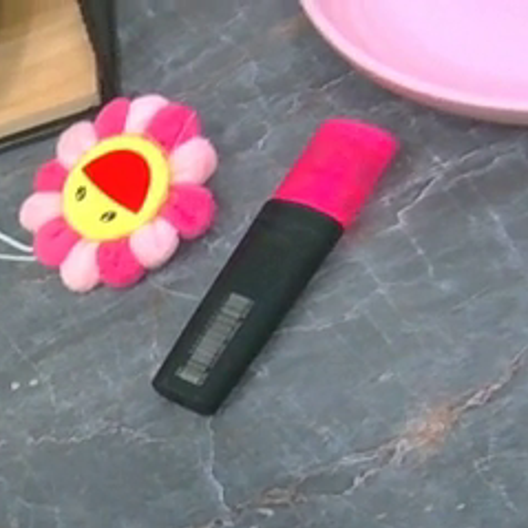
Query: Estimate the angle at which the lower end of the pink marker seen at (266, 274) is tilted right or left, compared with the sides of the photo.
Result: 33 degrees left
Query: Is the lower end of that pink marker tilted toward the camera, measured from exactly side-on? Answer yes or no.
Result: yes
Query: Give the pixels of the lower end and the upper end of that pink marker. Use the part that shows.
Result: (181, 405) and (365, 122)
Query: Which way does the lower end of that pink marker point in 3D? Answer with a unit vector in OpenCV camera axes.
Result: x=-0.47, y=0.80, z=-0.38
